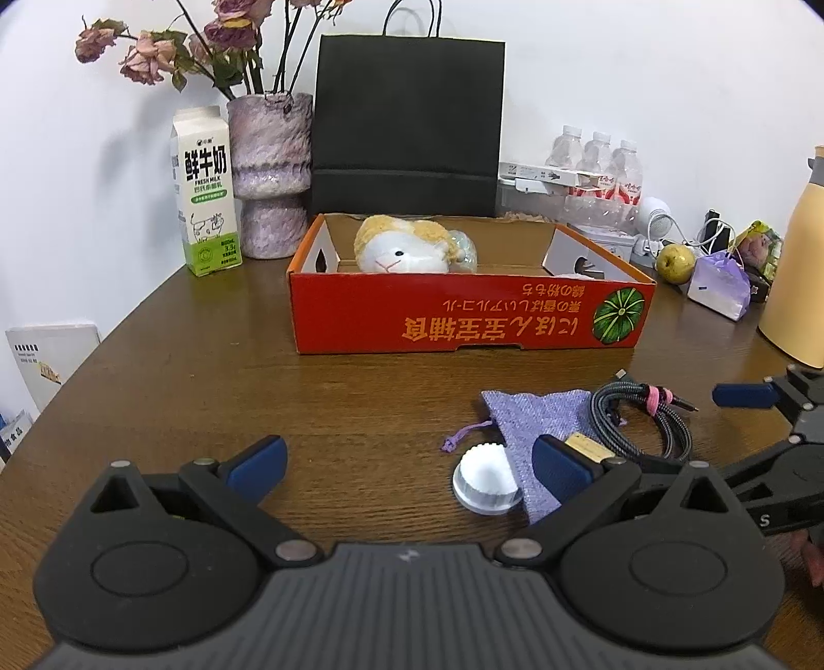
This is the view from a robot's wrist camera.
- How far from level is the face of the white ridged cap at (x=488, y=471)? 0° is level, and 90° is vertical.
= 8 degrees
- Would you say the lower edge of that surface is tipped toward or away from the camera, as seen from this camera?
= toward
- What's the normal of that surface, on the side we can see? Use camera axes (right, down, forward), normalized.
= (-0.10, -0.86, -0.49)
